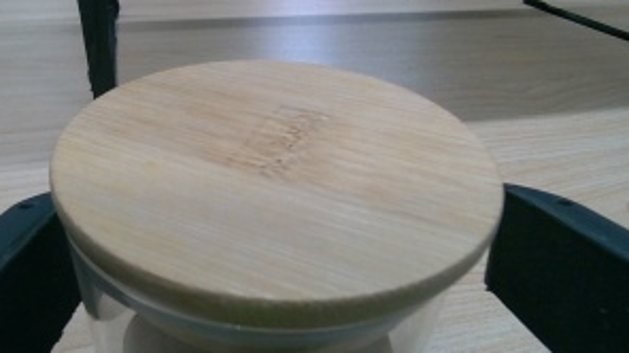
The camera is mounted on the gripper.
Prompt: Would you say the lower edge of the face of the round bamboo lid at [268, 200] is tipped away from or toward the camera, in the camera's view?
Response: Toward.

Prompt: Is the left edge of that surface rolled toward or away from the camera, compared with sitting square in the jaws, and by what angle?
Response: Toward by 1 degree.

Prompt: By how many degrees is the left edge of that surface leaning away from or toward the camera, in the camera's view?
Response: Toward by 6 degrees.

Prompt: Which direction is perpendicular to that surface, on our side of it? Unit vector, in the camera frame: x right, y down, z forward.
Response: x=0.12, y=-0.82, z=-0.56

